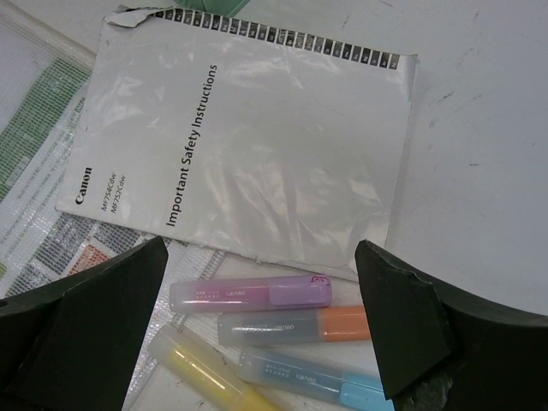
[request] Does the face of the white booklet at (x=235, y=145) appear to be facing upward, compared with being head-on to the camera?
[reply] Yes
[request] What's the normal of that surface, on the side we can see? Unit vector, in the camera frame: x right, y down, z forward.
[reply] (-0.03, -0.11, -0.99)
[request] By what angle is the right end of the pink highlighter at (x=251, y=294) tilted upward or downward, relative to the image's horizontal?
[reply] Upward by 2 deg
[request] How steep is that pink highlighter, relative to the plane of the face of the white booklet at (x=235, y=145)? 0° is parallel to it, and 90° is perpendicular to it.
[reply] 6 deg
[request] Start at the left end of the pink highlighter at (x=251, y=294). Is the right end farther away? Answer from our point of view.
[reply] No
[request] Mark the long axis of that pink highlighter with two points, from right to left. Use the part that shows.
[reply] (x=331, y=291) and (x=169, y=298)
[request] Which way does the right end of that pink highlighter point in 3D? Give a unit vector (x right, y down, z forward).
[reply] (0.99, -0.08, -0.13)
